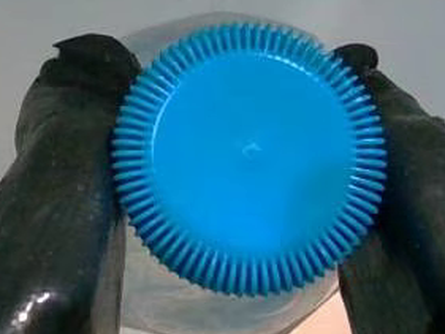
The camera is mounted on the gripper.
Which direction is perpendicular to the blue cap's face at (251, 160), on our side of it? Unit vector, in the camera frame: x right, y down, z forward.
[0.08, 0.03, -1.00]
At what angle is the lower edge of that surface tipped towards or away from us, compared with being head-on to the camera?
Away by 1°.
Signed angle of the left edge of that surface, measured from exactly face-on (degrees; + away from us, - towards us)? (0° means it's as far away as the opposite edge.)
-7
